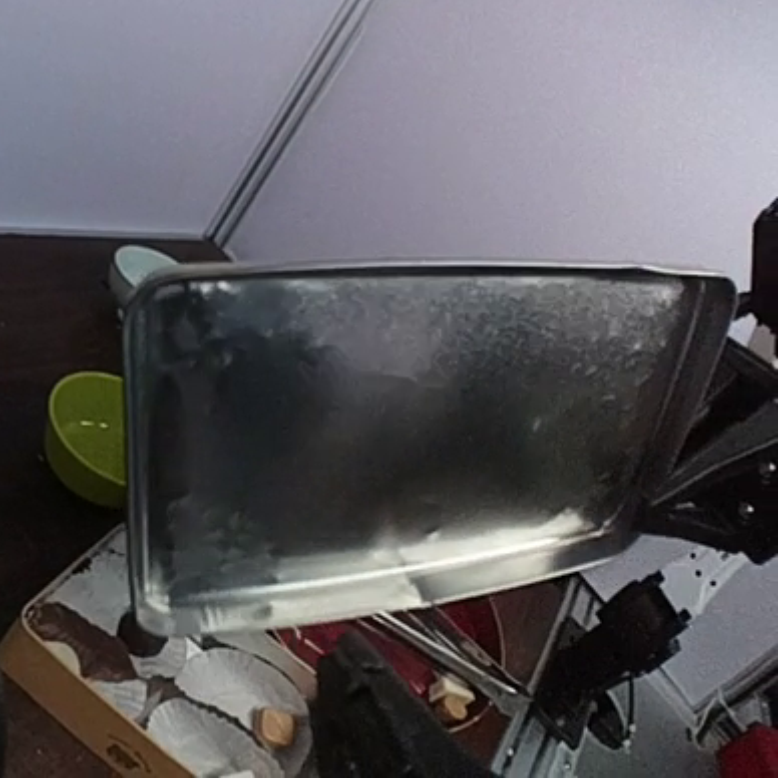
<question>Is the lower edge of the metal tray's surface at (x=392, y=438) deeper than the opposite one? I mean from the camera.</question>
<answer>Yes</answer>
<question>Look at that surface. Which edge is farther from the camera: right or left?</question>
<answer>Right</answer>
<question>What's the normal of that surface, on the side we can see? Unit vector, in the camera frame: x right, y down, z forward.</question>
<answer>(0.39, 0.49, -0.78)</answer>
